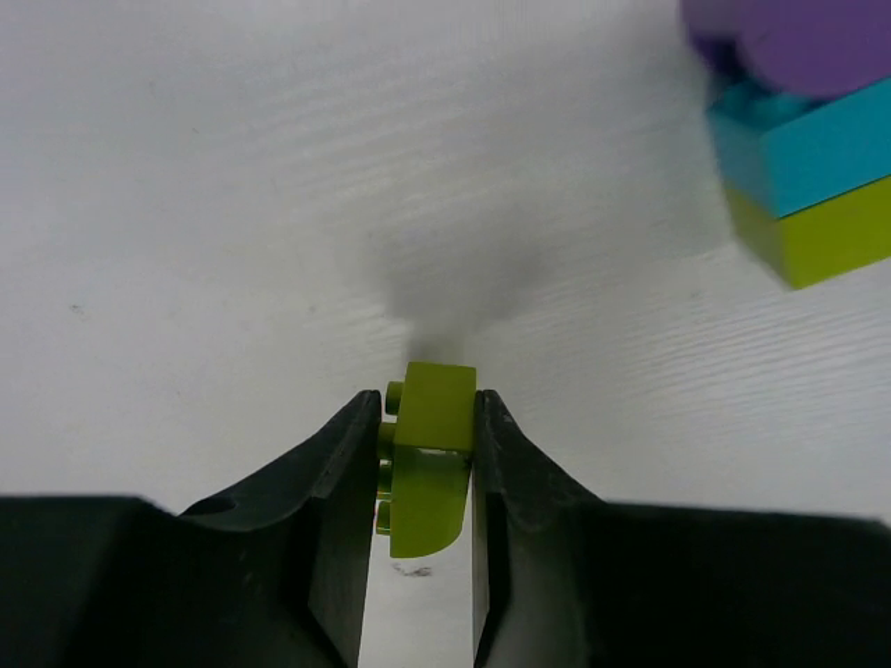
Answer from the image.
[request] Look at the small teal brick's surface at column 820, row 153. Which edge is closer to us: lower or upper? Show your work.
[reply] Normal (right, down, forward): [-0.06, 0.51, -0.86]
Result: The upper edge
